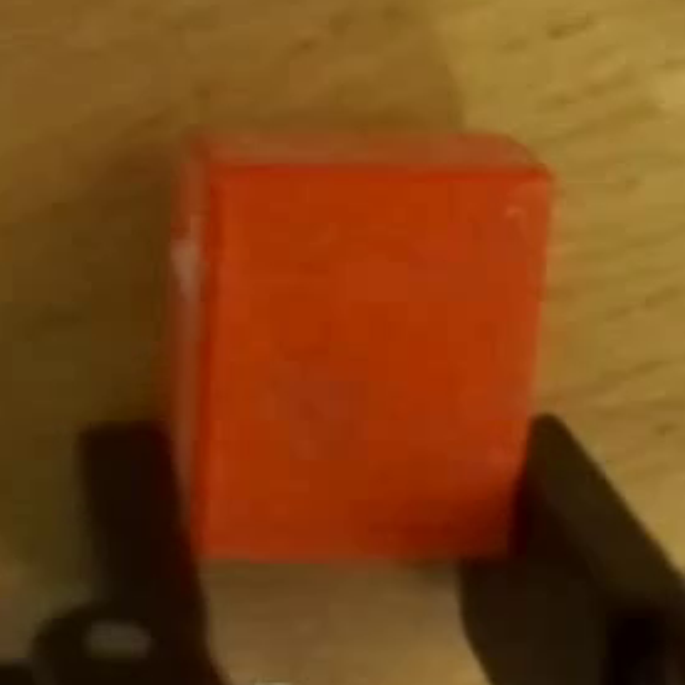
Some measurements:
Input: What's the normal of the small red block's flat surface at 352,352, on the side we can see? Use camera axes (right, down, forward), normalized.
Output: x=0.19, y=0.26, z=-0.95
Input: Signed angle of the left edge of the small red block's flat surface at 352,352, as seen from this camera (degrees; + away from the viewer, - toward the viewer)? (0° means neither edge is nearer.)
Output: -12
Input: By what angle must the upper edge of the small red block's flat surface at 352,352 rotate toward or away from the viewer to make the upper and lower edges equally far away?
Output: turn it 16 degrees away from the viewer
